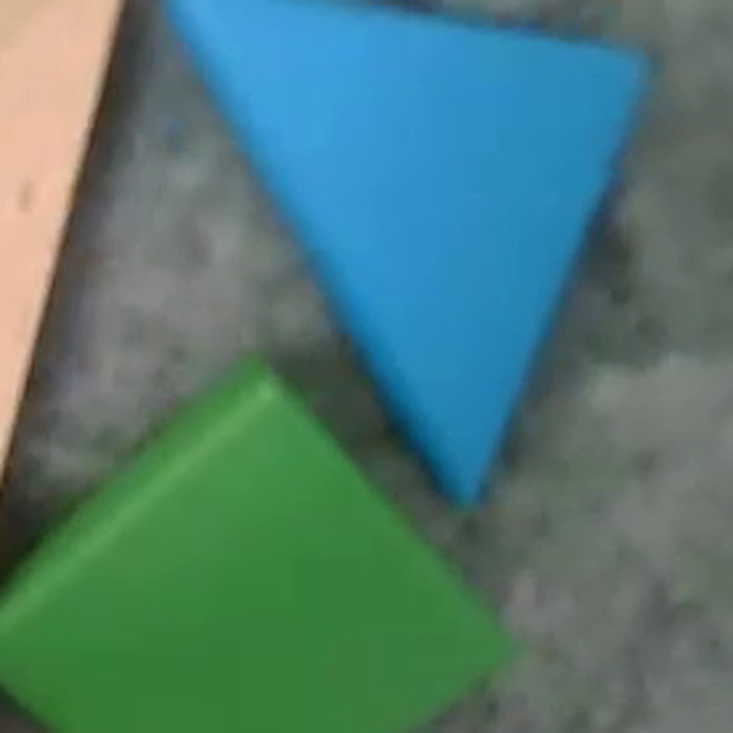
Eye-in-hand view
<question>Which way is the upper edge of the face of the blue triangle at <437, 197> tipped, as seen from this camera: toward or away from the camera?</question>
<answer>Toward.</answer>
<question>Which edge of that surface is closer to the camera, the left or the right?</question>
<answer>Left.</answer>
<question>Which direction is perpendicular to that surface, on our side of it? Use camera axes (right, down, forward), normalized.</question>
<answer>x=0.27, y=0.33, z=-0.91</answer>
